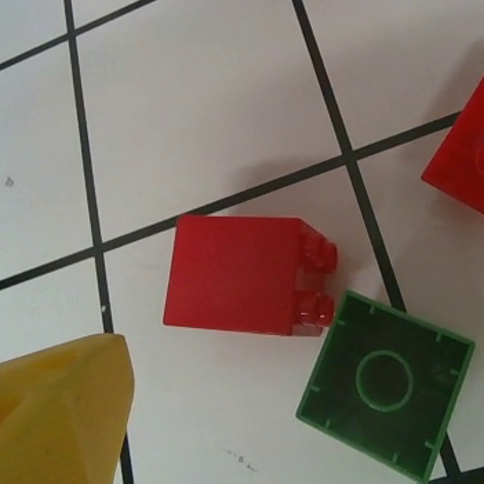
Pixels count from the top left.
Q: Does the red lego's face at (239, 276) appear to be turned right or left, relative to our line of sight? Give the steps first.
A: Normal (right, down, forward): (-0.37, -0.16, -0.92)
Result: left
